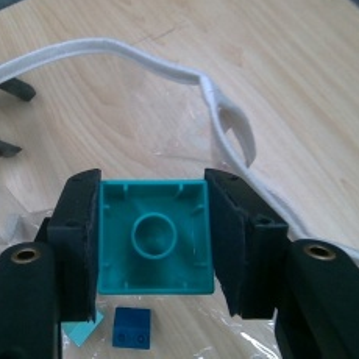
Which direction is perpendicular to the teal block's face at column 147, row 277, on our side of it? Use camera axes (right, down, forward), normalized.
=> (0.17, -0.26, -0.95)
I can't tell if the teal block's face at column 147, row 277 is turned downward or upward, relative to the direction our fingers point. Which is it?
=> upward
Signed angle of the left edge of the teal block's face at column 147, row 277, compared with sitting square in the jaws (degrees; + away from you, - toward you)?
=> 0
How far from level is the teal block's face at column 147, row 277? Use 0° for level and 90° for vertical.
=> 7°
